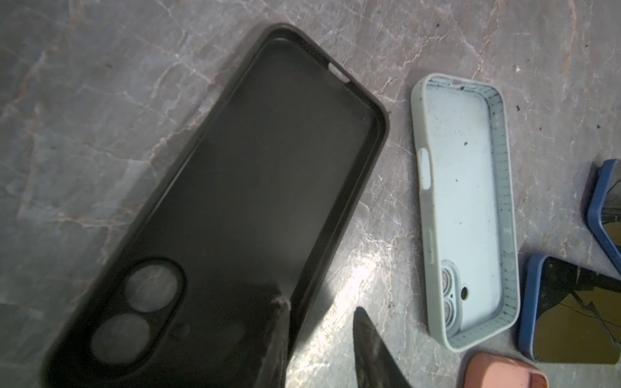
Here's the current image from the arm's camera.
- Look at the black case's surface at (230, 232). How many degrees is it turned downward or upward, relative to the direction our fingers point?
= Upward by 29°
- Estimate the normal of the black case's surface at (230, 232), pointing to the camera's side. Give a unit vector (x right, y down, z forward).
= x=0.32, y=-0.03, z=-0.95
